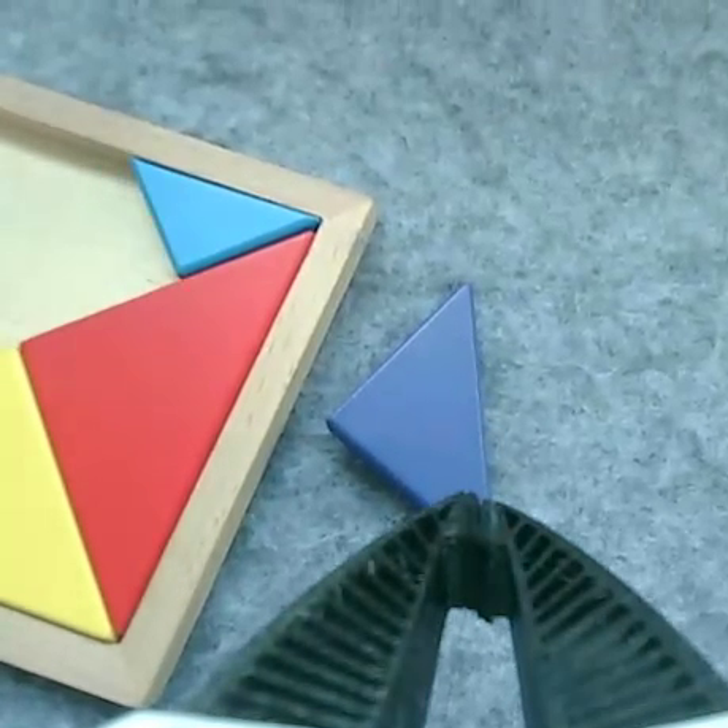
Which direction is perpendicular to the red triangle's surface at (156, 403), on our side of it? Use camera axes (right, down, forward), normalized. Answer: (-0.13, -0.31, -0.94)
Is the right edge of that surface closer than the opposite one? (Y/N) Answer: Y
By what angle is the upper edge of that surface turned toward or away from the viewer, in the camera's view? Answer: 16° away
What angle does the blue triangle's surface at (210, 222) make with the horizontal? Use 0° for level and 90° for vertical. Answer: 2°
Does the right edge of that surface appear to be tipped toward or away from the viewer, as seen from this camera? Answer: toward
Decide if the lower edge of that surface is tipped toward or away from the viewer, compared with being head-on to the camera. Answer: toward
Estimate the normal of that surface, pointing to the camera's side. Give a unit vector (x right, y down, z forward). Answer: (-0.14, -0.35, -0.93)
